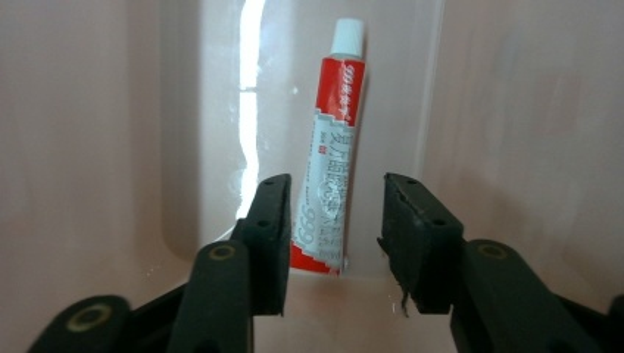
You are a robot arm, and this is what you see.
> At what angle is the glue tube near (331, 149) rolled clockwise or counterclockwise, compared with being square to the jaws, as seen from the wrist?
CW by 8°.
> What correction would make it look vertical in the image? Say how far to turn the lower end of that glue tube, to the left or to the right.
Turn it right by 8°.
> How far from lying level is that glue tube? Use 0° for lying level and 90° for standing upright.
1°.
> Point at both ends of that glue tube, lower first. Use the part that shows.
(313, 272) and (351, 18)
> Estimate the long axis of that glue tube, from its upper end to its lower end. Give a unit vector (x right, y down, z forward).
[-0.13, 0.97, 0.21]
